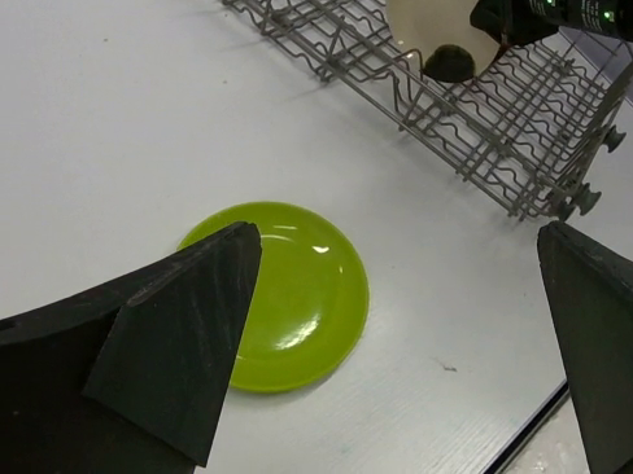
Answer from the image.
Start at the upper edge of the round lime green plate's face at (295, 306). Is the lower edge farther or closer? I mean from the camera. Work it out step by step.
Normal (right, down, forward): (0.21, -0.46, -0.86)
Result: closer
